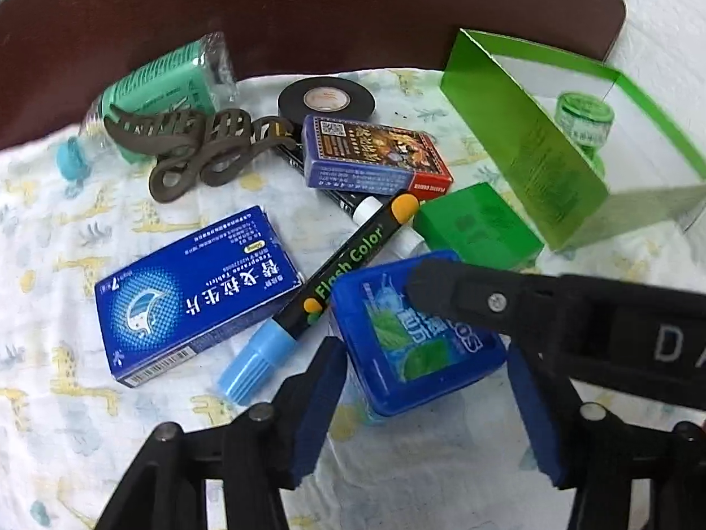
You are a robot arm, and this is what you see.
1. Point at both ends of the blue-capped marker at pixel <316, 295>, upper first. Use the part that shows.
<412, 194> and <227, 399>
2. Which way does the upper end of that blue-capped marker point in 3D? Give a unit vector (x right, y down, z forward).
(0.64, -0.69, 0.35)
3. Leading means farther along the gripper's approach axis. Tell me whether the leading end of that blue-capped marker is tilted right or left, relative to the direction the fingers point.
Right
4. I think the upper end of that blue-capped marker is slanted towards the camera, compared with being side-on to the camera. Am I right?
No
